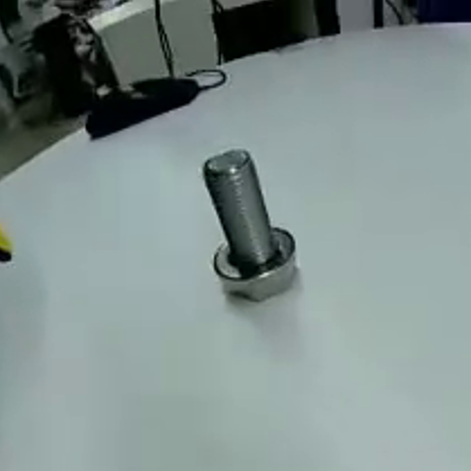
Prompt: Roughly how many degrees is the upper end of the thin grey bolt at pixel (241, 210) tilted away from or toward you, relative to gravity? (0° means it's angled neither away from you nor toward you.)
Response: away from me by 1°

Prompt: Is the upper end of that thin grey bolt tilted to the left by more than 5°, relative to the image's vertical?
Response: yes

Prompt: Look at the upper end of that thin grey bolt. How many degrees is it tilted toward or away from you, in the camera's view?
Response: toward me by 32°

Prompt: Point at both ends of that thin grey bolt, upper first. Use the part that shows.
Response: (224, 151) and (259, 269)

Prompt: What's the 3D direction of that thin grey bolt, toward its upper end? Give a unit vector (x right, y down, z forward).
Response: (-0.26, -0.79, -0.55)

